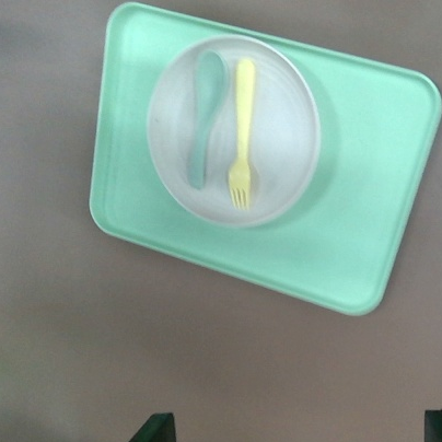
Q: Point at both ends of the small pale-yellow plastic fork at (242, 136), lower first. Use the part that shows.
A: (238, 208) and (247, 58)
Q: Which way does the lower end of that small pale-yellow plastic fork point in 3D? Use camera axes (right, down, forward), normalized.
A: x=-0.05, y=0.98, z=0.18
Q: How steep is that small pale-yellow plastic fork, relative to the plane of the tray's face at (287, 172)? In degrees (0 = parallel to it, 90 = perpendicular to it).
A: 1°
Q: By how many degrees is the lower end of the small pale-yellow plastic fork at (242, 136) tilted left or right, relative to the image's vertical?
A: 3° left
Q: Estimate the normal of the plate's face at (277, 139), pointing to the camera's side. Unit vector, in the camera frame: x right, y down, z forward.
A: x=-0.40, y=0.16, z=-0.90
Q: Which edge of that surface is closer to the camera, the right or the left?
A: right
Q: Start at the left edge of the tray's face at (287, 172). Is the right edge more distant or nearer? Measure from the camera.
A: nearer
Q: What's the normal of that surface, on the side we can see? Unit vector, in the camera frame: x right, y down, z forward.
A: x=-0.43, y=0.16, z=-0.89
